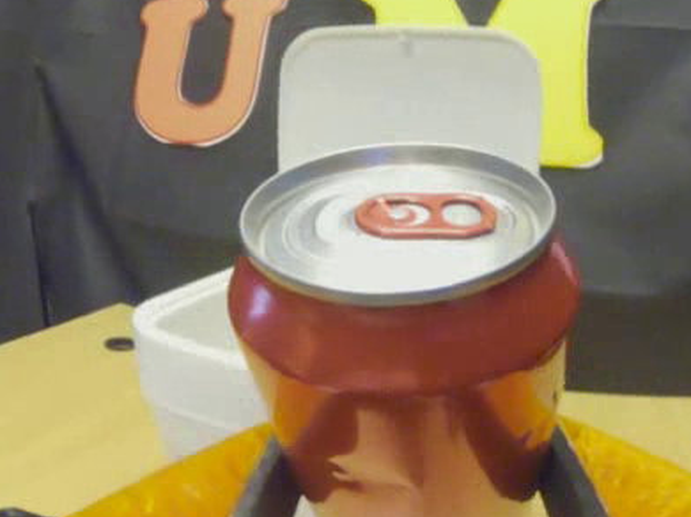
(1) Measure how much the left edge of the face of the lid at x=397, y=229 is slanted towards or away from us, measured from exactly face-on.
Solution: 3° away
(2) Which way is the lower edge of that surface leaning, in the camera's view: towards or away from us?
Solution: Towards
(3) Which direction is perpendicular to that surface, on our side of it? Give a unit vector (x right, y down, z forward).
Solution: [-0.09, -0.74, -0.66]
